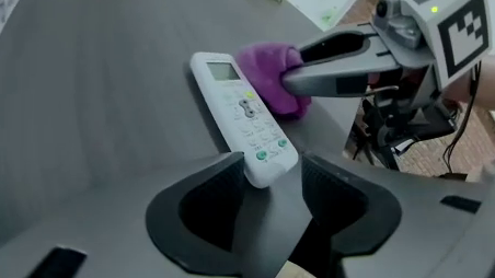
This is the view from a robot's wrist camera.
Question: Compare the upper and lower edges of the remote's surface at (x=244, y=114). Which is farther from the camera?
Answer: The upper edge

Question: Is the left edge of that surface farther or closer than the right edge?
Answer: Closer

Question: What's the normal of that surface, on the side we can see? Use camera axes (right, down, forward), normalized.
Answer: x=0.43, y=-0.40, z=-0.81

